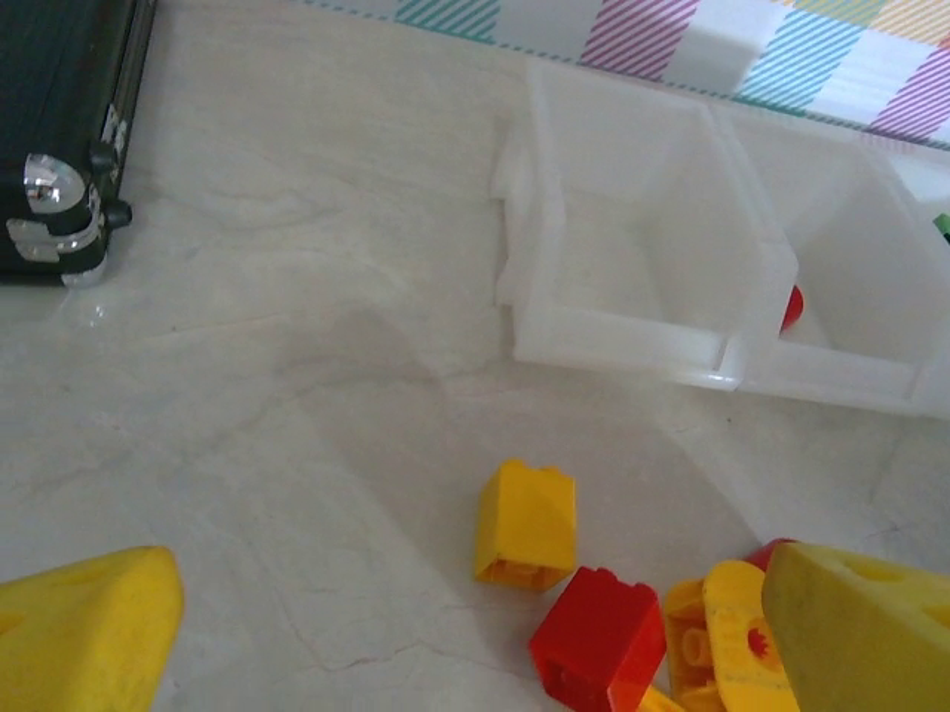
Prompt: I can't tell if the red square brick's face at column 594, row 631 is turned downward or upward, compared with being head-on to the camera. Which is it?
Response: Up.

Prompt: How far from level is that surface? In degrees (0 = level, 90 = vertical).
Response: 34°.

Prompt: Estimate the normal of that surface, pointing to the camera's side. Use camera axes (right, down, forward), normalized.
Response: x=-0.18, y=-0.83, z=-0.53

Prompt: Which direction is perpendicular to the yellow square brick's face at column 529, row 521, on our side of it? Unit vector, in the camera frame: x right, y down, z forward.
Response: x=0.26, y=-0.57, z=-0.78

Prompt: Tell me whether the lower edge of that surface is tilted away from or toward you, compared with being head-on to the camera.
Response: Toward.

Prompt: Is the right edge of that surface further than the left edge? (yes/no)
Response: Yes.

